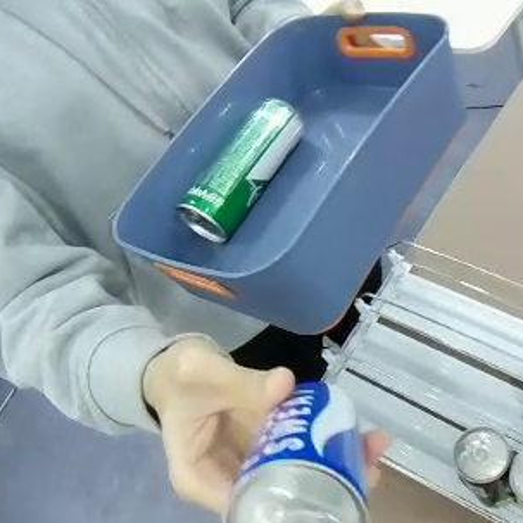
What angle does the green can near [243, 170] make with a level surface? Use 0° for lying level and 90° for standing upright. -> 1 deg.
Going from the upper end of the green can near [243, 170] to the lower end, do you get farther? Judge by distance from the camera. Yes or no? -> No.
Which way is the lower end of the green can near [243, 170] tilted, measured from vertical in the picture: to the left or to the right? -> To the left.
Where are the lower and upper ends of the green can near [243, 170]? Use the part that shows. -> [199, 236] and [290, 106]
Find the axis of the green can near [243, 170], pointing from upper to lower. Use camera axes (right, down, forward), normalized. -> (-0.51, 0.82, -0.26)
